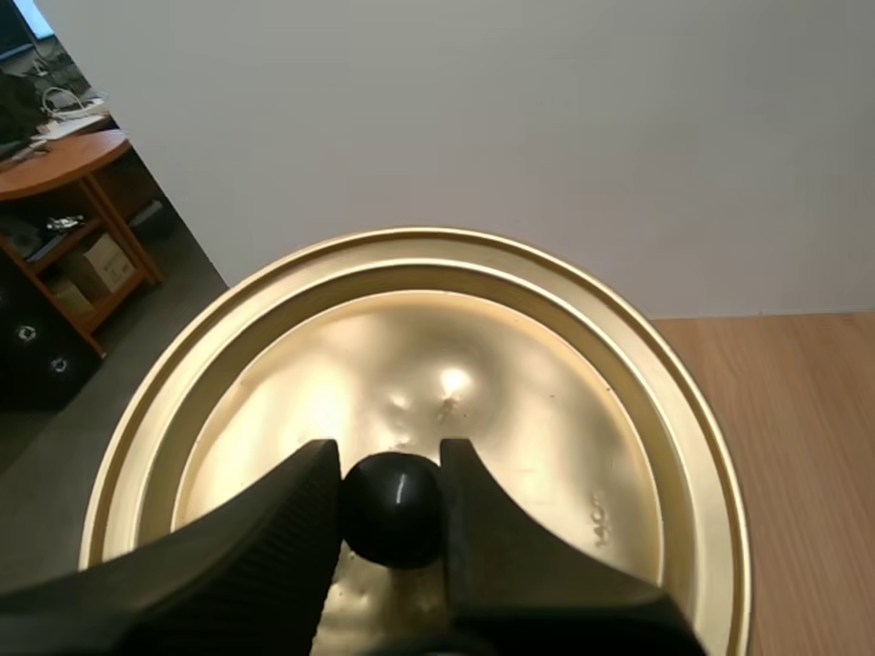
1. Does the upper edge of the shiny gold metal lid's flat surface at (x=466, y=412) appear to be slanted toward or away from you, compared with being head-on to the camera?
away
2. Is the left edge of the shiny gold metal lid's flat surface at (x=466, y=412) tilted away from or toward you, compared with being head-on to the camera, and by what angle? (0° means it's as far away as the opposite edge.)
away by 4°
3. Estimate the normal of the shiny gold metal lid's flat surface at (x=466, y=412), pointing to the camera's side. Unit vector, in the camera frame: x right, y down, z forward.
x=-0.11, y=-0.38, z=-0.92
